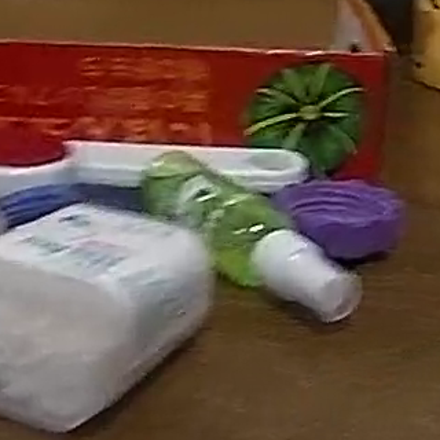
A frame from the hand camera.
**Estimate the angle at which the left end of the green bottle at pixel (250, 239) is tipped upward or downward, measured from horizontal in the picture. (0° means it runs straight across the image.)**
36° up.

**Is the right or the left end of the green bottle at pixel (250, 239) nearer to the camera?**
Right.

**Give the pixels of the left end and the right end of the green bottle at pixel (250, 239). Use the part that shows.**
(150, 165) and (350, 312)

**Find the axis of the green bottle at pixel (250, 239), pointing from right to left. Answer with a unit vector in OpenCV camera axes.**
x=-0.55, y=-0.41, z=0.72

